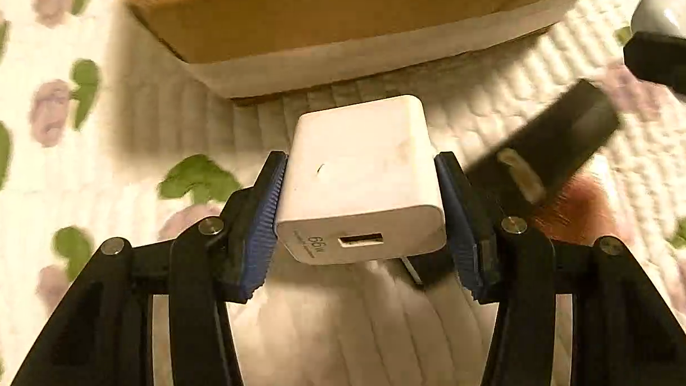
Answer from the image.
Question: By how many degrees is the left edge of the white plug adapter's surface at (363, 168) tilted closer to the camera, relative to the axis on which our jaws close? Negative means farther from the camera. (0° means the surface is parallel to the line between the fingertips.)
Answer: -12

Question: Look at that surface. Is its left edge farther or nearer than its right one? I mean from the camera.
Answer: farther

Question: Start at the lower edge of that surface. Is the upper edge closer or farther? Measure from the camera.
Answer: farther

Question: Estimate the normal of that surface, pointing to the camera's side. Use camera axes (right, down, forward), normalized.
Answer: x=-0.23, y=-0.54, z=-0.81

